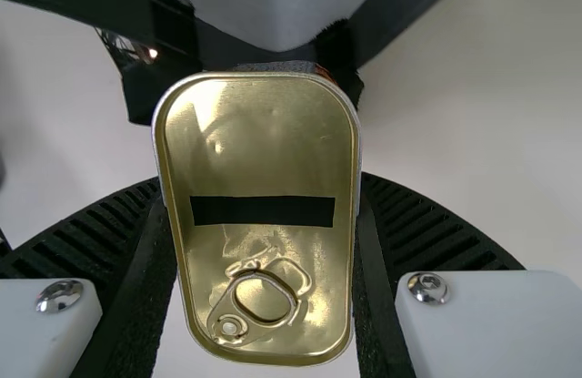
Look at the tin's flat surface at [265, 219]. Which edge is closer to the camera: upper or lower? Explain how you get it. Normal (right, down, forward): (-0.07, 0.34, -0.94)
Result: The upper edge
